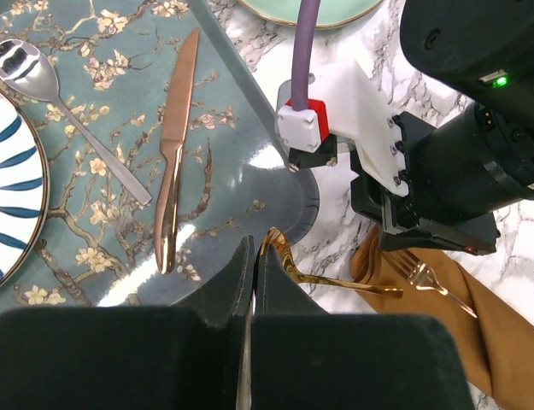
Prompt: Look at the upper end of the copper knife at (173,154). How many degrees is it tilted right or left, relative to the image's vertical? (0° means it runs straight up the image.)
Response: 6 degrees right.

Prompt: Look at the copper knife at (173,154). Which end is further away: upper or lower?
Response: Upper.

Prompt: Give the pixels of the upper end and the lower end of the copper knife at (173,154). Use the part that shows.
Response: (187,26) and (161,273)

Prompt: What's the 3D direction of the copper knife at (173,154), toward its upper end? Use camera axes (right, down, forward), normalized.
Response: x=0.07, y=-0.99, z=0.12

